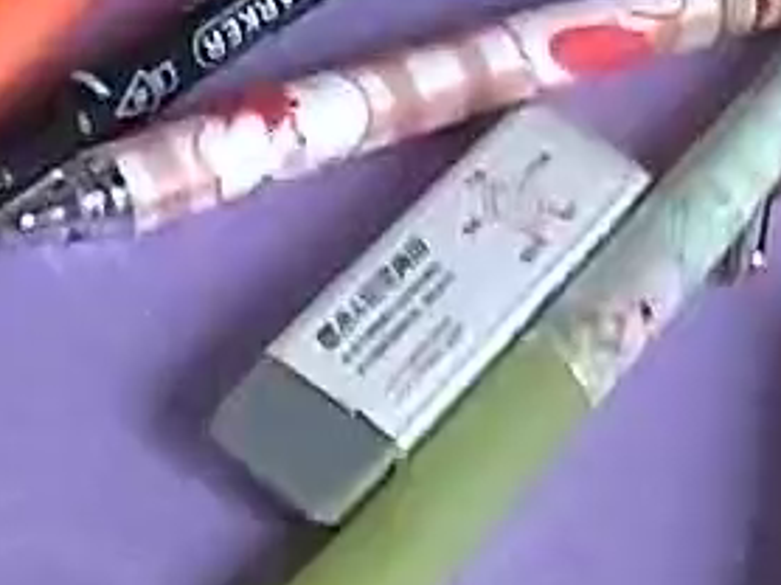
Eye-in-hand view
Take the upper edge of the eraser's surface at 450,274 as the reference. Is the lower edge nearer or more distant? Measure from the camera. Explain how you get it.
Normal (right, down, forward): (0.21, -0.62, -0.76)
Result: Nearer
